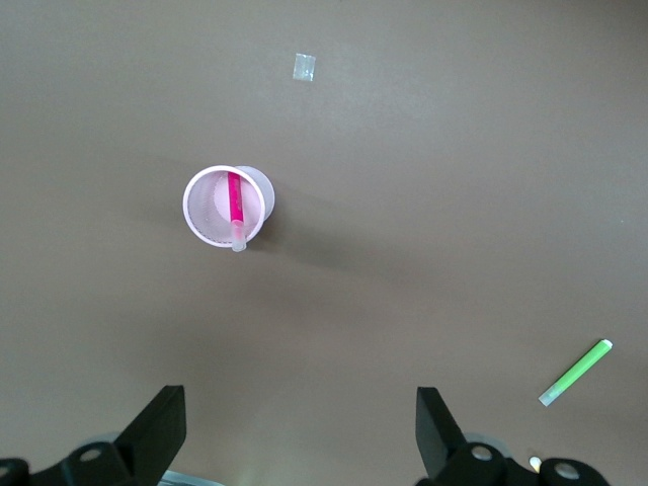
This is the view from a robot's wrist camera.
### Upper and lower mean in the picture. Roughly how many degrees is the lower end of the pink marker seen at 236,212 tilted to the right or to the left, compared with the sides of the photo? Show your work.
Ends: lower 239,251; upper 233,172
Result: To the right by 4°.

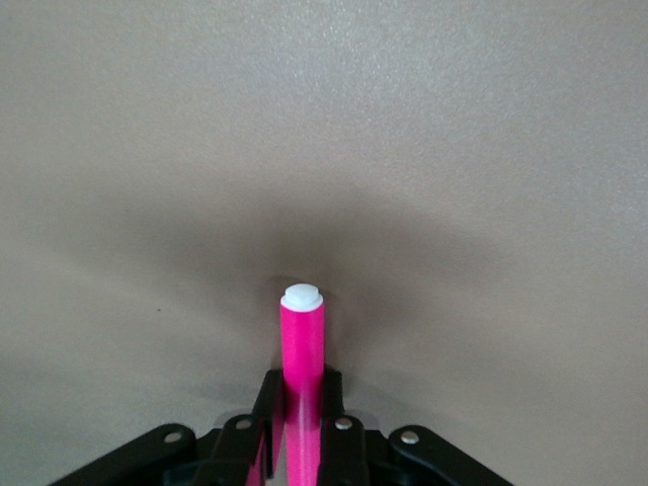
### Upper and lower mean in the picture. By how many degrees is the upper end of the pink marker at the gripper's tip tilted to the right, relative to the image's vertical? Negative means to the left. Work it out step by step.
Ends: upper 302,283; lower 303,485
Result: 0

